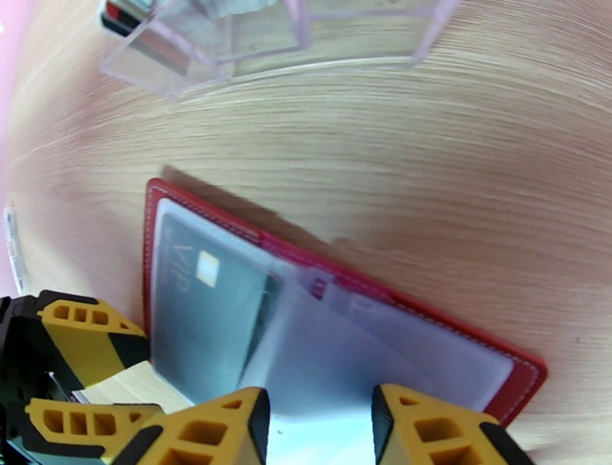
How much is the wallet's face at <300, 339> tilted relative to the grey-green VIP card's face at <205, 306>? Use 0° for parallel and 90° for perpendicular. 4 deg
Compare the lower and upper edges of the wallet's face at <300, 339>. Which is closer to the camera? upper
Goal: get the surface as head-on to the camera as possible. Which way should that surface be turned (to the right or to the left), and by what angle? turn it right by 26 deg
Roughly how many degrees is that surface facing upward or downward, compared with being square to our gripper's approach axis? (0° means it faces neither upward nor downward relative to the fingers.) up by 15 deg
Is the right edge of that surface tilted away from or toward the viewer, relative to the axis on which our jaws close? toward
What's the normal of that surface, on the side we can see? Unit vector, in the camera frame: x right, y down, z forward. x=-0.37, y=0.18, z=-0.91
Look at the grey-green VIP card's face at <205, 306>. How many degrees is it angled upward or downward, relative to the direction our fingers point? up by 14 deg
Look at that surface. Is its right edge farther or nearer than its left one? nearer
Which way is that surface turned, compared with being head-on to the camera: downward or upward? down
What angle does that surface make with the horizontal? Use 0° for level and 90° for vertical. 1 deg
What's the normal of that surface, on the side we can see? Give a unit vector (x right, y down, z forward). x=-0.43, y=0.19, z=-0.88
